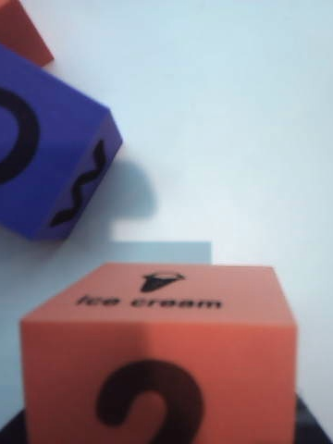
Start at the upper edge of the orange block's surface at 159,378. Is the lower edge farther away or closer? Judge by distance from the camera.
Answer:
Farther away.
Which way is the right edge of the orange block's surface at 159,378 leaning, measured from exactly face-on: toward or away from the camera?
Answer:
Toward.
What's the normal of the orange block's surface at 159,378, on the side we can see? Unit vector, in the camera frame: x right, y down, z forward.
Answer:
x=-0.14, y=0.08, z=-0.99
